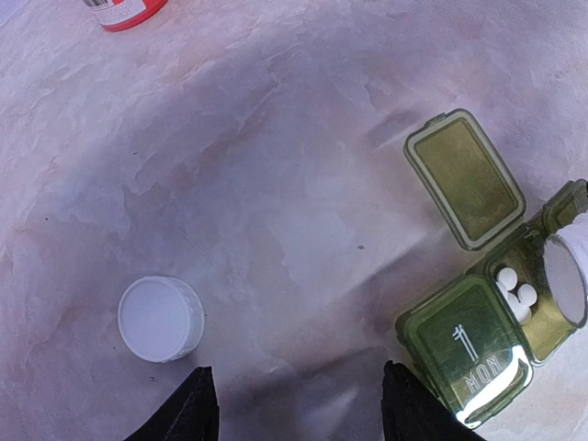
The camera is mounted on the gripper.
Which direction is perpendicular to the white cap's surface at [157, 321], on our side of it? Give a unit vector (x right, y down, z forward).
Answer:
(-0.07, -0.26, -0.96)
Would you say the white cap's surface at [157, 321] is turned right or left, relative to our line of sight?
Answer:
Left
